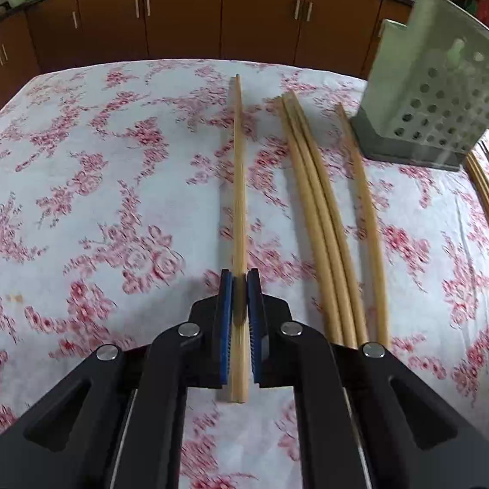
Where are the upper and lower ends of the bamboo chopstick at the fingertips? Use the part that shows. (238, 74) and (241, 402)
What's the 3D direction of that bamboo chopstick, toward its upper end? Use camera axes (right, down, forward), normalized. [-0.02, -0.88, 0.47]
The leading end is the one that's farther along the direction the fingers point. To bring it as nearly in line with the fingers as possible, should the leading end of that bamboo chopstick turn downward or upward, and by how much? Turn it 39° downward
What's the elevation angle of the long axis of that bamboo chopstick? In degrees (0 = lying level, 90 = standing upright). 1°
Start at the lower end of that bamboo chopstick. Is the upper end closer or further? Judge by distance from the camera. Further
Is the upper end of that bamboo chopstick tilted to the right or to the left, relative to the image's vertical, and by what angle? 1° to the left
